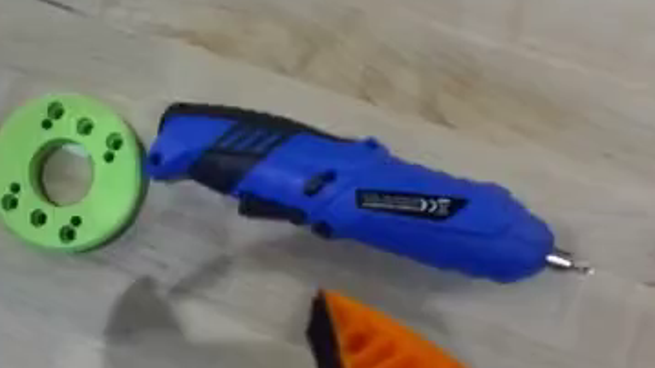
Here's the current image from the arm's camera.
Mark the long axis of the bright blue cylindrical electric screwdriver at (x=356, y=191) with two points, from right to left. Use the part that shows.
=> (x=591, y=269) and (x=157, y=124)
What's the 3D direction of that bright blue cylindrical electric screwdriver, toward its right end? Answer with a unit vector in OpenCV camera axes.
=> x=0.94, y=0.34, z=0.03
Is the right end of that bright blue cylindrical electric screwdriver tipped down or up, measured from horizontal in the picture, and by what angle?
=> 19° down
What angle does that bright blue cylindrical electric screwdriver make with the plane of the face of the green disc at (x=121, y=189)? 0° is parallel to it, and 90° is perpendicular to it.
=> 3°
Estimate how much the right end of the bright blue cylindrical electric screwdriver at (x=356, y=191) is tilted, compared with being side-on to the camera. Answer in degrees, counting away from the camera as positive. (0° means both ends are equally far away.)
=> 4
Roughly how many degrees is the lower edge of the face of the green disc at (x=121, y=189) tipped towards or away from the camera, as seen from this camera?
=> 6° towards
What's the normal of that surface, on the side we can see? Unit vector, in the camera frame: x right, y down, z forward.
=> x=0.12, y=-0.11, z=-0.99
